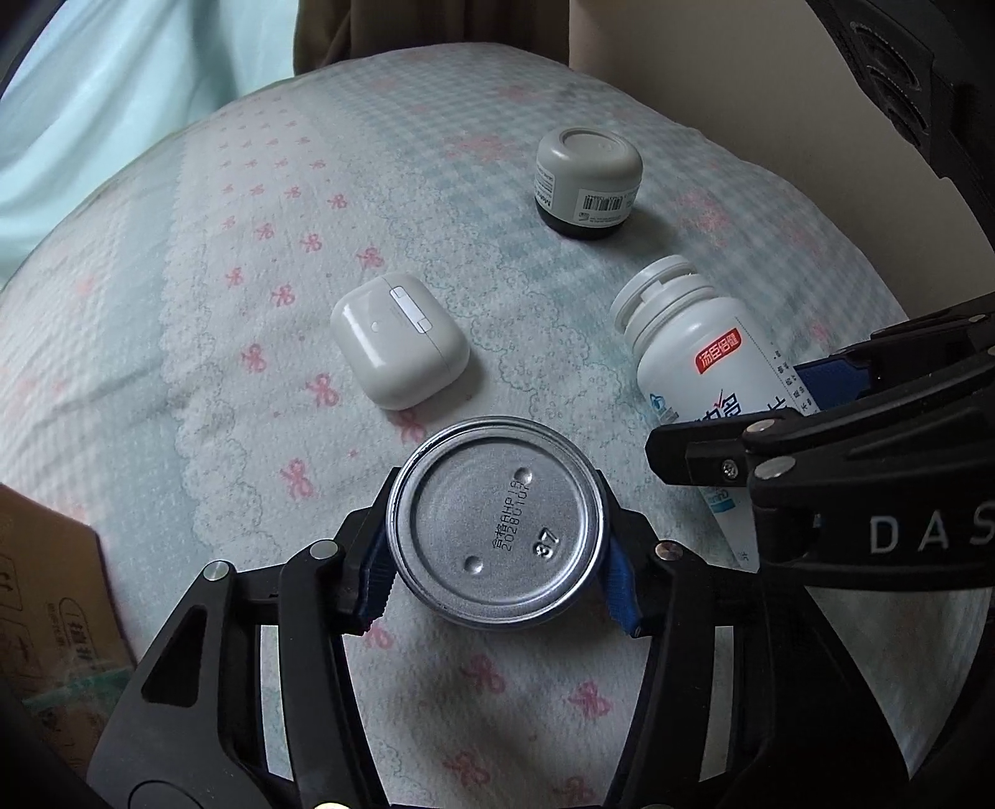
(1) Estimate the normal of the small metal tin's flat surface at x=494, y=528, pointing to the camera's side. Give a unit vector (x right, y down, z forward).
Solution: x=0.06, y=-0.38, z=-0.92
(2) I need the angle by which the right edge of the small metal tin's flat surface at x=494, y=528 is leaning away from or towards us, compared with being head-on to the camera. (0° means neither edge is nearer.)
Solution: Away from us by 3°
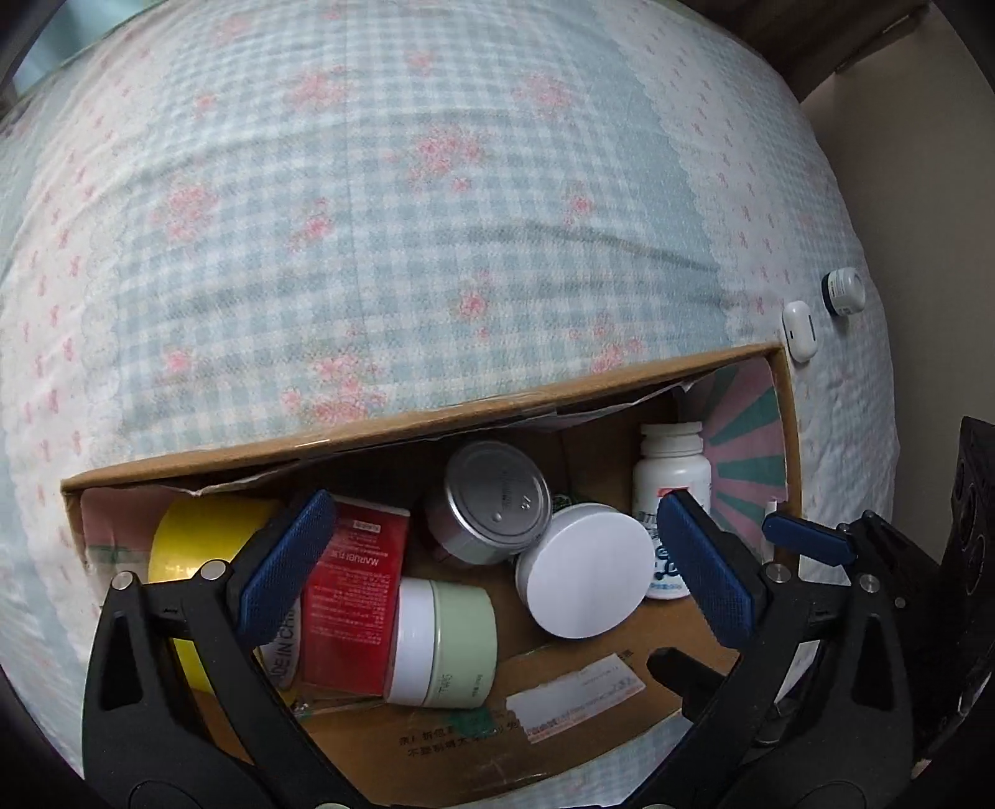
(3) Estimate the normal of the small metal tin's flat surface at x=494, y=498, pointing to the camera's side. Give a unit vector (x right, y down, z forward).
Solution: x=0.30, y=-0.29, z=-0.91
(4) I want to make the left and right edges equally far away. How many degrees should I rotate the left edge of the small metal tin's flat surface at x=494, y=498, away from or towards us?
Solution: Turn it away from us by 17°
